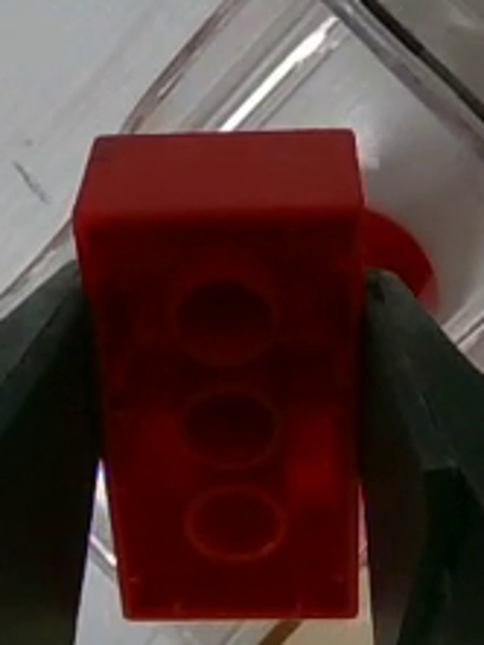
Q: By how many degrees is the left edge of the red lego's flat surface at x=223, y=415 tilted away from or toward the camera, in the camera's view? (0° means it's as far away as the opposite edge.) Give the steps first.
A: Normal (right, down, forward): x=-0.05, y=0.55, z=-0.84
Result: 5 degrees away.
